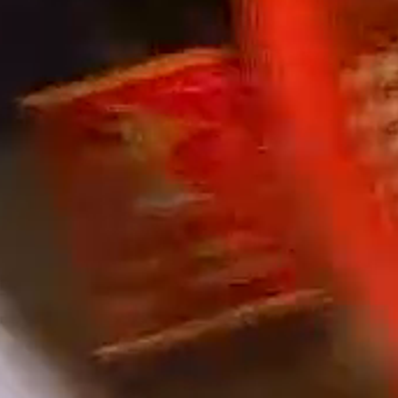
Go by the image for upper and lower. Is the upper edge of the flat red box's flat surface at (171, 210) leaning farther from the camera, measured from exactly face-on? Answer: Yes.
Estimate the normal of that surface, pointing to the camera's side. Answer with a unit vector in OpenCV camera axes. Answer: x=-0.09, y=-0.46, z=-0.88
